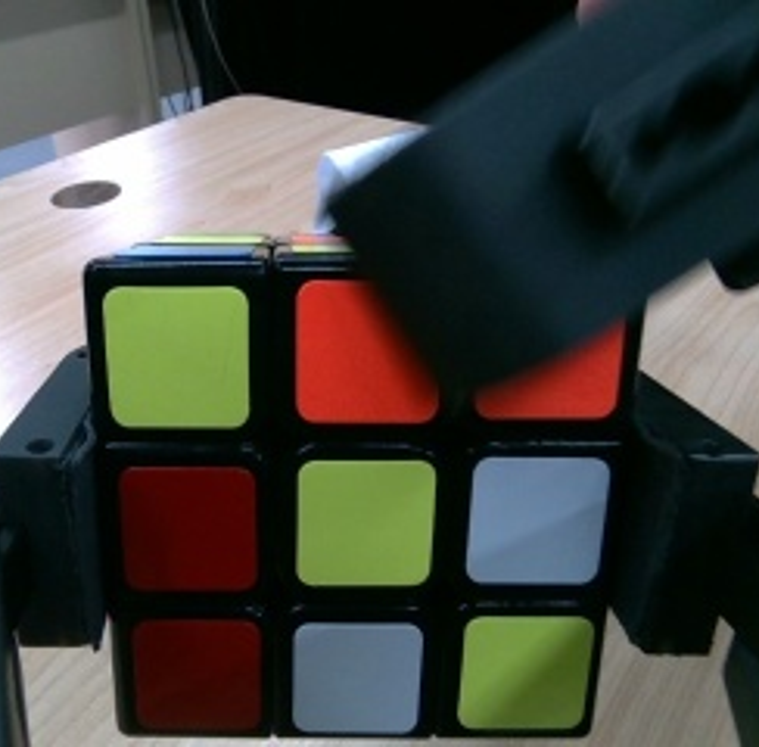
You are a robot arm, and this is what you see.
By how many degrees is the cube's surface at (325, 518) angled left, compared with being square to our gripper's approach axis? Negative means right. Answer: 3
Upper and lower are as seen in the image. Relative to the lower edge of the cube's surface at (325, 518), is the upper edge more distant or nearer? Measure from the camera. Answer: nearer
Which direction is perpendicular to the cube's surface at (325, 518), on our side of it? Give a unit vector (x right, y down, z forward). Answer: (0.11, 0.25, -0.96)
